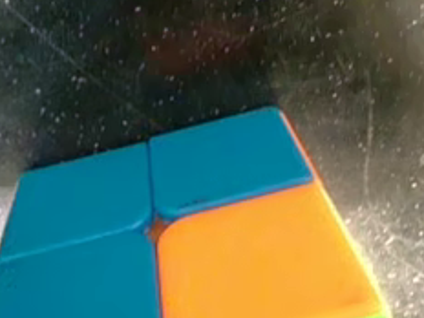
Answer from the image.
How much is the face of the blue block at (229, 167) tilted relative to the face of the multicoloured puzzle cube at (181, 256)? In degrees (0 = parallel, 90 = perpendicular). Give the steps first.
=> Normal (right, down, forward): [-0.23, -0.82, -0.53]
Other normal: [-0.24, -0.81, -0.54]
Result: 1 degree
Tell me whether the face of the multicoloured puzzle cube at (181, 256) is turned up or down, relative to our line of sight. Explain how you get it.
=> Normal (right, down, forward): [-0.24, -0.81, -0.54]
Result: up
